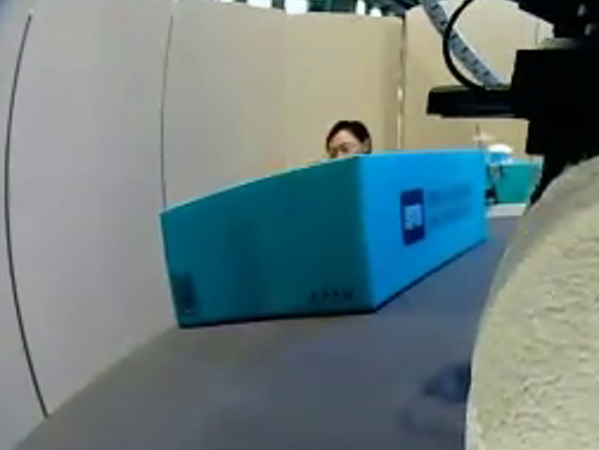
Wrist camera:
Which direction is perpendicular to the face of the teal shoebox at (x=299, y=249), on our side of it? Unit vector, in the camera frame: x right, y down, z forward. [-0.59, 0.20, -0.79]
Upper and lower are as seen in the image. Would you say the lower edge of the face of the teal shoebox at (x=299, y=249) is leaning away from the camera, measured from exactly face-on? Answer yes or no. yes
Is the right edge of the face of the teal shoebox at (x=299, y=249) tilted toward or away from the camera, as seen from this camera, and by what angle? toward by 37°
